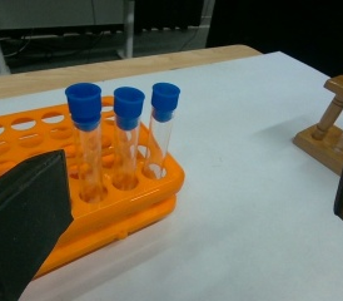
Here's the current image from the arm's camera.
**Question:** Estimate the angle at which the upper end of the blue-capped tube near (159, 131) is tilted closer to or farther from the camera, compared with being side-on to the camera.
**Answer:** Closer by 39°

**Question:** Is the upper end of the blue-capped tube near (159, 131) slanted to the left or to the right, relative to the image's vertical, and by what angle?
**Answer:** Right by 9°

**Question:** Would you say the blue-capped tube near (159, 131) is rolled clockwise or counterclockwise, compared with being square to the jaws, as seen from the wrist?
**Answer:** CW

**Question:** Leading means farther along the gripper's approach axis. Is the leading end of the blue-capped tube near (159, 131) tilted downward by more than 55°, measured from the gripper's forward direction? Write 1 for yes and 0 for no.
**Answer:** 1

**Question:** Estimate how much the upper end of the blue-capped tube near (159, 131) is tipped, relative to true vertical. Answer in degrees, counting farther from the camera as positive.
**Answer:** 0

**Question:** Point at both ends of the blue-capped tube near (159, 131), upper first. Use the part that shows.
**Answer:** (167, 83) and (152, 178)

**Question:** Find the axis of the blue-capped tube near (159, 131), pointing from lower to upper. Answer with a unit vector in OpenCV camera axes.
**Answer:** (0.16, -0.74, -0.66)

